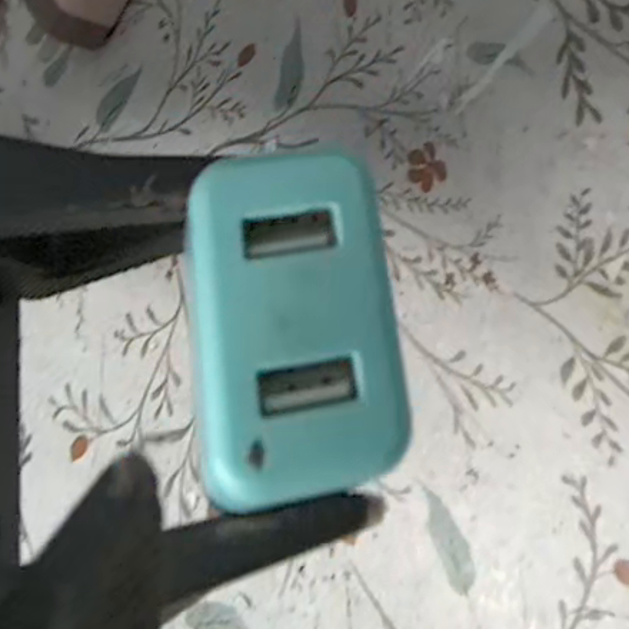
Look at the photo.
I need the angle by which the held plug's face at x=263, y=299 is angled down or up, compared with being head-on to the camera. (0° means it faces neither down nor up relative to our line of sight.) 7° up
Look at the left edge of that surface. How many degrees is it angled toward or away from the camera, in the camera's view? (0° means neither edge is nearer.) 6° toward
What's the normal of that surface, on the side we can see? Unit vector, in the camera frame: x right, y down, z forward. (0.14, -0.11, -0.98)
